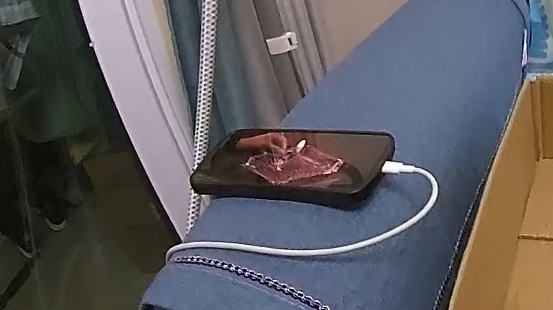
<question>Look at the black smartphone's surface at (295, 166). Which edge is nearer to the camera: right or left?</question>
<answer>right</answer>
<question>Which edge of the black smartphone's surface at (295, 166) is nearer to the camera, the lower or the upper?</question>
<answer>lower</answer>
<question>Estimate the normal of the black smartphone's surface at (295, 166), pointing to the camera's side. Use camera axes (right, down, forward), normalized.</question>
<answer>x=-0.27, y=-0.82, z=-0.51</answer>
